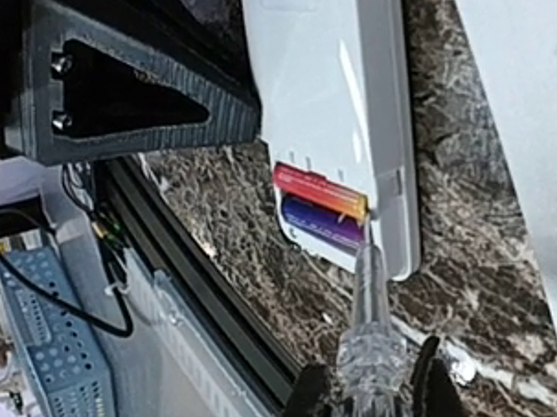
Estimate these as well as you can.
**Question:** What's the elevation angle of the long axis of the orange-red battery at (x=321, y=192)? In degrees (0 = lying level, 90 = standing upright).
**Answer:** 0 deg.

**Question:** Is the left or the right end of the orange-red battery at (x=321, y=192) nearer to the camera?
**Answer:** Right.

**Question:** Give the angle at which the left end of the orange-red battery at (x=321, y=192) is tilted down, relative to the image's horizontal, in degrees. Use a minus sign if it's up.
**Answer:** -22

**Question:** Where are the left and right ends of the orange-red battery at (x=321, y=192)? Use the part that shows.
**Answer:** (x=273, y=172) and (x=370, y=211)

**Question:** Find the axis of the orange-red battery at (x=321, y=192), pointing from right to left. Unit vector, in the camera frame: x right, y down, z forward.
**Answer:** (-0.54, -0.26, 0.80)

